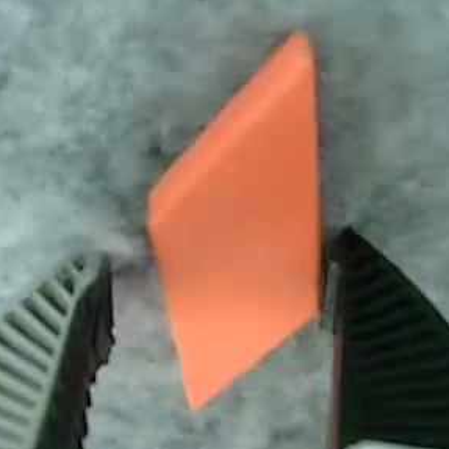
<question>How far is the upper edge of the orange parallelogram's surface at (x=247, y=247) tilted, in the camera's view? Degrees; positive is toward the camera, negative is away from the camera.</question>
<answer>42</answer>
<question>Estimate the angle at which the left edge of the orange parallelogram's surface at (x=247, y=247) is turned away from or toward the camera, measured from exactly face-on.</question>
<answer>Toward by 3°.</answer>
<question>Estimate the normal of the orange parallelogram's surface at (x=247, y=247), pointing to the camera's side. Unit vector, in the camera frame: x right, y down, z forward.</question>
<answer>[0.01, 0.64, -0.77]</answer>
